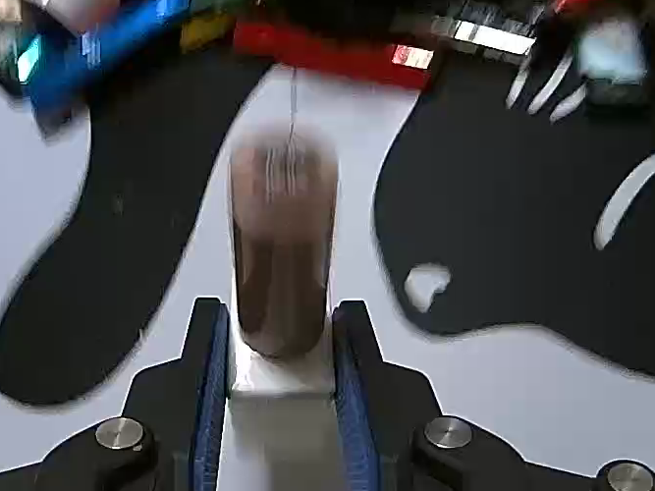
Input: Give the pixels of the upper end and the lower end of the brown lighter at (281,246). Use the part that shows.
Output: (282,130) and (280,361)
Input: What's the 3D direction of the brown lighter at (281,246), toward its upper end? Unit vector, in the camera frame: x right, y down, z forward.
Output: [0.05, -0.78, -0.63]
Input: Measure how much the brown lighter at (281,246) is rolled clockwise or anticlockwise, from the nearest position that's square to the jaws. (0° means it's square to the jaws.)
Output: 0 degrees.
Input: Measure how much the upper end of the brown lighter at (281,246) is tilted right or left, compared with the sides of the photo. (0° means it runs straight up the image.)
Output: 0 degrees.
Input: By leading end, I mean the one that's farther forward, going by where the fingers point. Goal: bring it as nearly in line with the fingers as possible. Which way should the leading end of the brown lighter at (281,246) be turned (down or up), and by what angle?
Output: Turn it 73 degrees up.
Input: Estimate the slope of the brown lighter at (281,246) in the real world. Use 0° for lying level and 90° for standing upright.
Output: 59 degrees.
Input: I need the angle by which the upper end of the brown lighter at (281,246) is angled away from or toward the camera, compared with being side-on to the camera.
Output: 41 degrees toward the camera.
